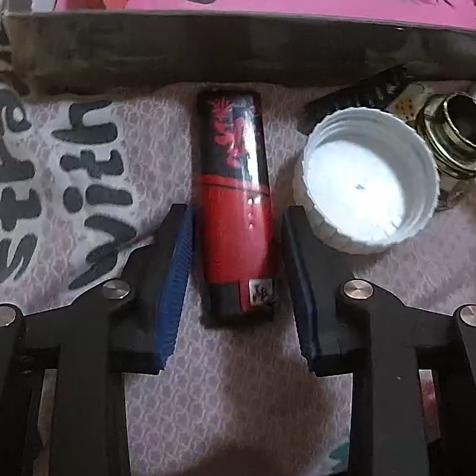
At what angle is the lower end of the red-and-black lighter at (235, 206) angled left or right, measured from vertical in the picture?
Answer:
Right by 4°
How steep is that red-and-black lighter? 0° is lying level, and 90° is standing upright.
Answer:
1°
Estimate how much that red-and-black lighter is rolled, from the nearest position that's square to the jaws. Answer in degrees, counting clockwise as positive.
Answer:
-5
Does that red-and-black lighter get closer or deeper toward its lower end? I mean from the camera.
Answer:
Closer
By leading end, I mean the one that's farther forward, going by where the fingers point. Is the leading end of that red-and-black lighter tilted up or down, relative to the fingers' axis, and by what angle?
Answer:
Up by 48°
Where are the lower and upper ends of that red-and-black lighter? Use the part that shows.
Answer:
(243, 324) and (227, 87)
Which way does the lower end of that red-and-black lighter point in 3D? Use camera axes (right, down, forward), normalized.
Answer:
(0.07, 0.99, -0.14)
